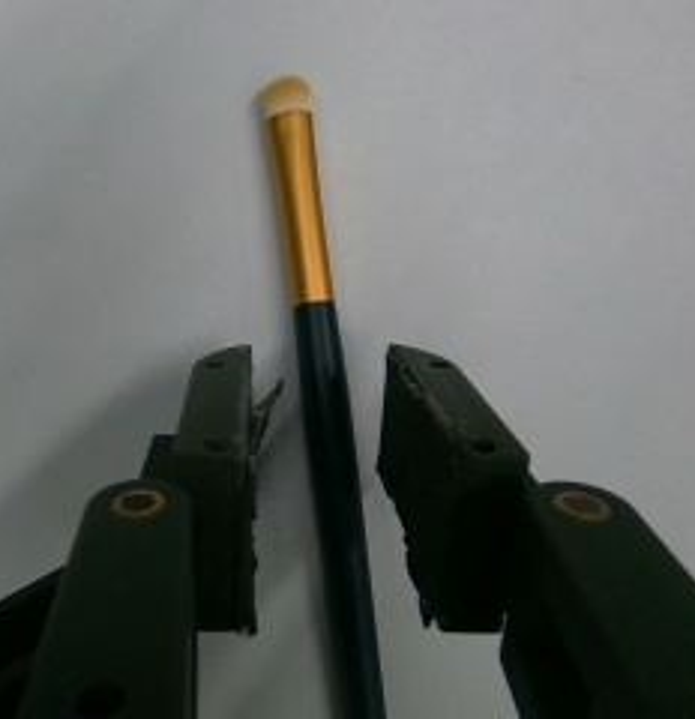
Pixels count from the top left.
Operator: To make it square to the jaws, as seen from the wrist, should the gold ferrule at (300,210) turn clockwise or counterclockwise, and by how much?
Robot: turn it 7 degrees CW
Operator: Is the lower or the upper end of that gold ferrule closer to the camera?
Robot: lower
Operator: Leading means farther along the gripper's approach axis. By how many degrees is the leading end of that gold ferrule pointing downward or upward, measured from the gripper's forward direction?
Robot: 67 degrees up
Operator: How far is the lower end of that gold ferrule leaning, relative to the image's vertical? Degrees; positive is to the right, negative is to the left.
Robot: 7
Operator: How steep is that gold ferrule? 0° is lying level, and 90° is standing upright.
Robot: 1 degree
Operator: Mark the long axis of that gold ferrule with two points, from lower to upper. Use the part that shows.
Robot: (312,303) and (287,112)
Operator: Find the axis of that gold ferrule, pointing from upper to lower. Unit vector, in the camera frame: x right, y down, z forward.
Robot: (0.13, 0.99, -0.07)
